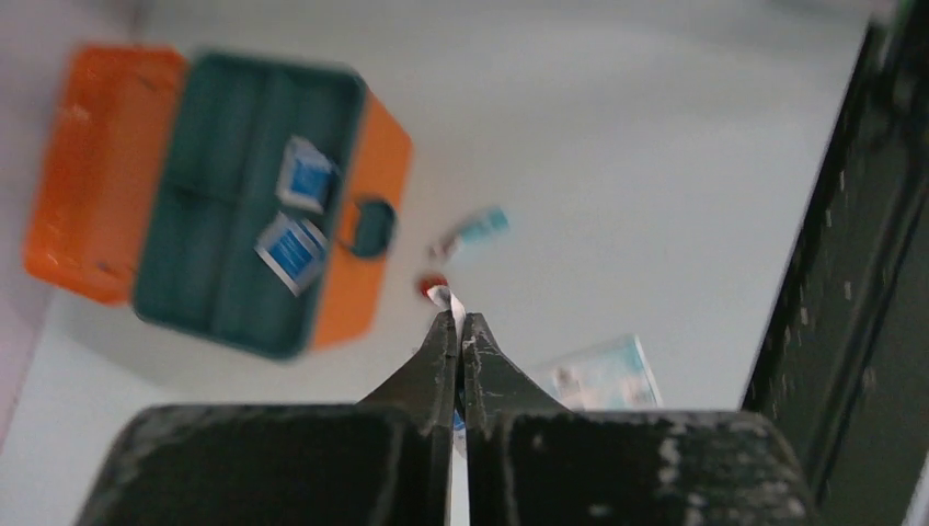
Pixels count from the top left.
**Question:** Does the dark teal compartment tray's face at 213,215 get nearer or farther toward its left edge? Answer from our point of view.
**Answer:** Farther

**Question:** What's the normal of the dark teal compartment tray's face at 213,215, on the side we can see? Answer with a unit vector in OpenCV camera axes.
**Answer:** x=-0.20, y=-0.05, z=-0.98

